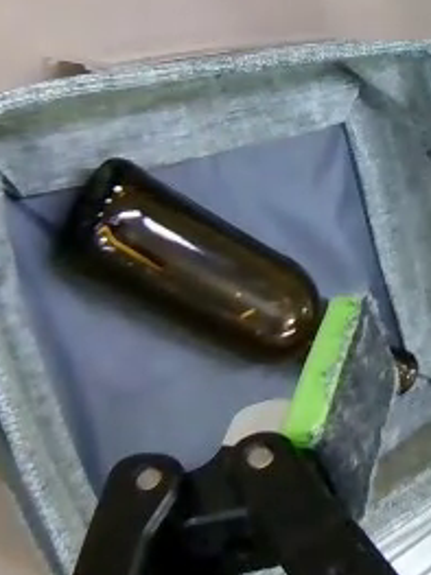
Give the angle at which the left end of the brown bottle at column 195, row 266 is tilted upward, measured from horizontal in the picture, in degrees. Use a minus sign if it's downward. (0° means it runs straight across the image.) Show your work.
Ends: left column 77, row 196; right column 316, row 330
Result: 29
